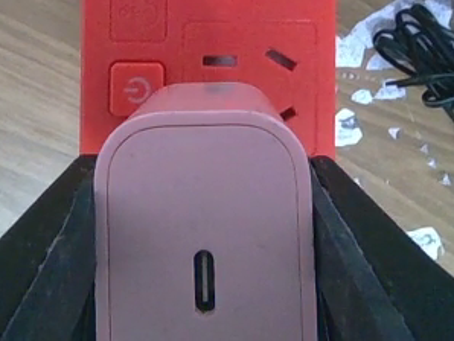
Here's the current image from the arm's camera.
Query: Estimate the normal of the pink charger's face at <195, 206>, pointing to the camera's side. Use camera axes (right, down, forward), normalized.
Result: [0.01, 0.15, -0.99]
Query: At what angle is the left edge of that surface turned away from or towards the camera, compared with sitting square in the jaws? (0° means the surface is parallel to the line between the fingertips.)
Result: Away by 1°.
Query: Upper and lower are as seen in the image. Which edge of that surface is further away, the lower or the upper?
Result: Lower.
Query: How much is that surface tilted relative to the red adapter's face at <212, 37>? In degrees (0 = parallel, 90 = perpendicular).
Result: 7°.
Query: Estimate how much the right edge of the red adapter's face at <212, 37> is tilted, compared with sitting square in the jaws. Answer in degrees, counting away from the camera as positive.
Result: 4
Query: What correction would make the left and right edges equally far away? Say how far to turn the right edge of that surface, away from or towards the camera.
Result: Turn it towards the camera by 5°.
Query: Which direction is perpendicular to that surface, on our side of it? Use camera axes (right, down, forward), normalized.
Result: [0.10, 0.24, -0.97]
